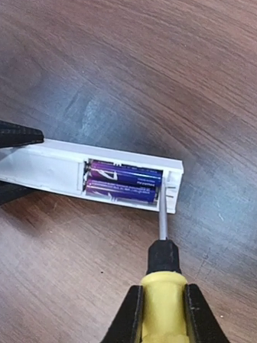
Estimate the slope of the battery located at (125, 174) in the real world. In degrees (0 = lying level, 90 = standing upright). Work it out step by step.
Ends: right (161, 180); left (89, 168)
Axis, left to right (right, down, forward): [0.99, 0.15, -0.06]
Up: [-0.22, -0.16, -0.96]
Result: 10 deg
